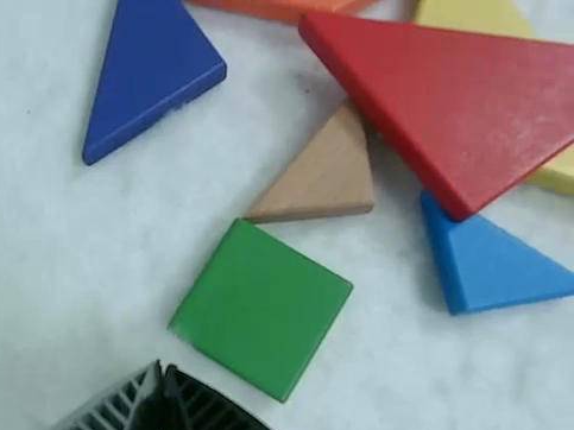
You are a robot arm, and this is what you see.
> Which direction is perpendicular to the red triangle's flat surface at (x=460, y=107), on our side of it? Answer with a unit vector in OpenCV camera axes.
(0.09, -0.27, -0.96)
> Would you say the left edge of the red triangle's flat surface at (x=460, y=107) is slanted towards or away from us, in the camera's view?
towards us
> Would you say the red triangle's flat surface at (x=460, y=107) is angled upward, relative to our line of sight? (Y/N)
Y
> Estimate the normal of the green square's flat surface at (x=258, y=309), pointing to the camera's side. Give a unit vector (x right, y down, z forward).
(0.10, -0.27, -0.96)
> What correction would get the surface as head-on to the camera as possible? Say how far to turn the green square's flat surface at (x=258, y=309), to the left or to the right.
turn it to the left by 3°
